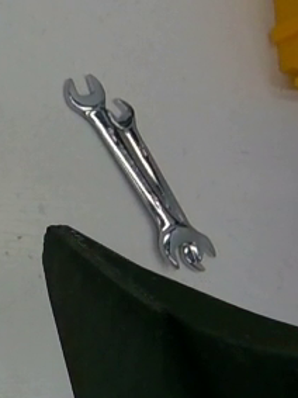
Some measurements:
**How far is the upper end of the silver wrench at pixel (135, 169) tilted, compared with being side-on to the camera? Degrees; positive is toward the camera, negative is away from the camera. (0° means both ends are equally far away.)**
7

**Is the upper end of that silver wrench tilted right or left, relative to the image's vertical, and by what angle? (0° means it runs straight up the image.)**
left by 33 degrees

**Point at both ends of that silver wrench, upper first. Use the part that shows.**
(73, 76) and (202, 270)

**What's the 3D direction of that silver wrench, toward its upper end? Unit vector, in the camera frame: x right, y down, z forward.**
x=-0.51, y=-0.84, z=-0.18

